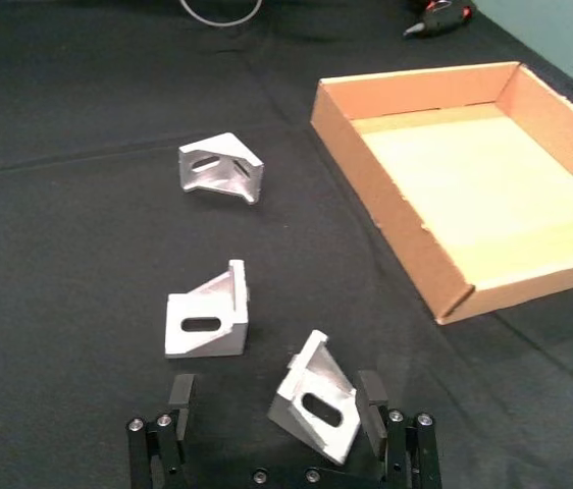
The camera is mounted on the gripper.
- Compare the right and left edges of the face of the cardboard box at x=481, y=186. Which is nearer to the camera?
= left
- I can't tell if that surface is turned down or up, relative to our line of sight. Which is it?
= up
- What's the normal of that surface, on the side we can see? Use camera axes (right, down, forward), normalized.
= [0.17, -0.59, -0.79]
